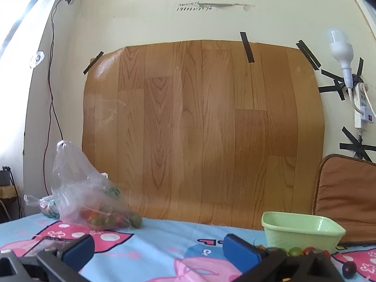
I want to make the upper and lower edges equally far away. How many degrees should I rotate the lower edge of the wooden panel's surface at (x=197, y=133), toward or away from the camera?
Turn it away from the camera by 6 degrees
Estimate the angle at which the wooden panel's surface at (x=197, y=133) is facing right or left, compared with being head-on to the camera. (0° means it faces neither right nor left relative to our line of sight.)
Left by 8 degrees
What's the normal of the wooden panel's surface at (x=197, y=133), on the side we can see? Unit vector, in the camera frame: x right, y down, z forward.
x=-0.19, y=-0.07, z=-0.98
